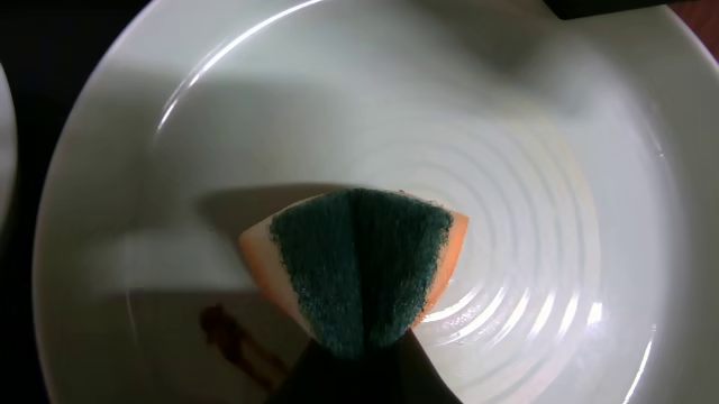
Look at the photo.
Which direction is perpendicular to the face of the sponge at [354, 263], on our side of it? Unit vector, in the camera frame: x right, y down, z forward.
[0.00, -0.42, -0.91]
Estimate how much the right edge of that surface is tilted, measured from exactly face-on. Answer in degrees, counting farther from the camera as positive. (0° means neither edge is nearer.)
-1
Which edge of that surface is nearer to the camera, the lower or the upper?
The lower edge
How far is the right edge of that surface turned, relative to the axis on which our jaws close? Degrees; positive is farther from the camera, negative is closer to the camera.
0
